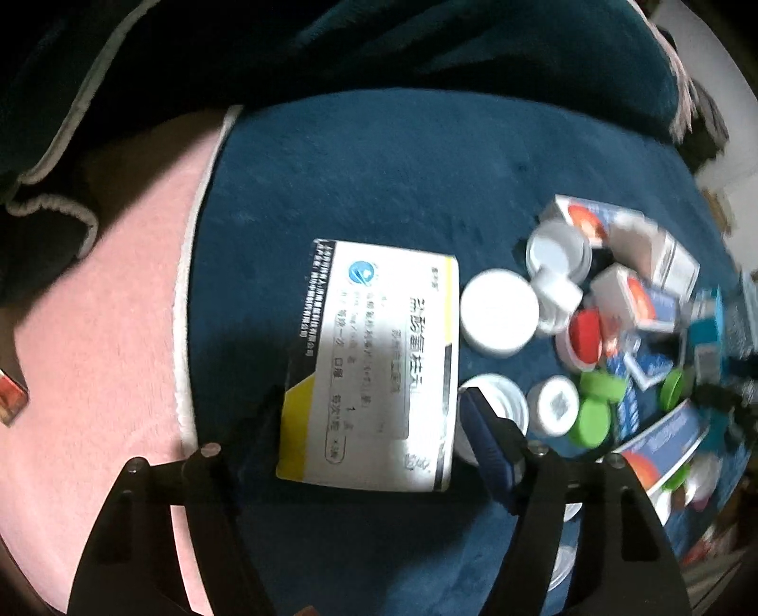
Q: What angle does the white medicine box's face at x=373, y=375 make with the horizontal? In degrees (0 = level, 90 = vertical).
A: 3°
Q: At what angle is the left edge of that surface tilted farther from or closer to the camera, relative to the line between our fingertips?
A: closer to the camera by 2°
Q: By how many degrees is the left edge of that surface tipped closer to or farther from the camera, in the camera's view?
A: closer to the camera by 2°
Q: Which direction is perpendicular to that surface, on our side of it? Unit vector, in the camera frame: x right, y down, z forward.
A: [0.06, -0.35, -0.93]
